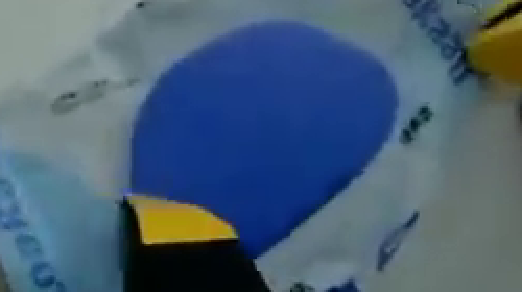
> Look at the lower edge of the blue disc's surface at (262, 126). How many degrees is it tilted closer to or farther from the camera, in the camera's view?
22° closer
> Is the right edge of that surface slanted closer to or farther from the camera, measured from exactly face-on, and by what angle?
19° farther
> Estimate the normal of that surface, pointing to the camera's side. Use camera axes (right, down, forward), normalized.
(0.31, -0.32, -0.90)
